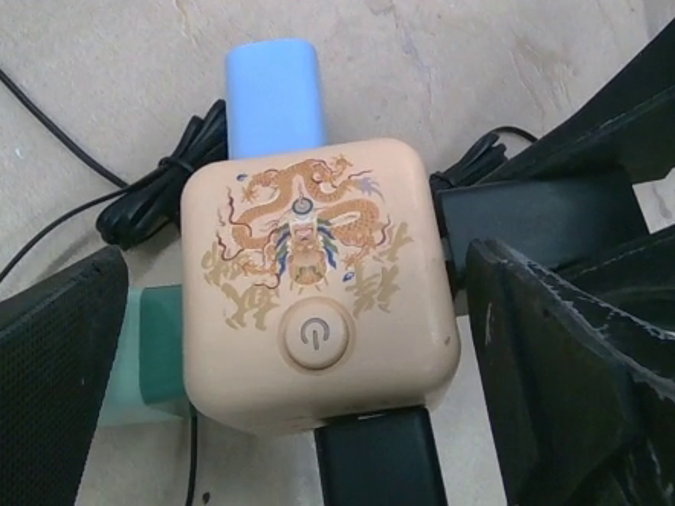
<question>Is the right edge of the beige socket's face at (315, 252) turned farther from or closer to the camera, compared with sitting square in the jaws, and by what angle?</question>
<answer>closer to the camera by 4 deg</answer>
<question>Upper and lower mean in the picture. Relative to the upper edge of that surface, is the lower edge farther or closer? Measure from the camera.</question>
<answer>closer</answer>
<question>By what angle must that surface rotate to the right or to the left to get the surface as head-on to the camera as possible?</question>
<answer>turn it to the right by 6 deg</answer>
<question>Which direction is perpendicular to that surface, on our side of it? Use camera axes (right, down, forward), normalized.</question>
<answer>(-0.07, -0.28, -0.96)</answer>
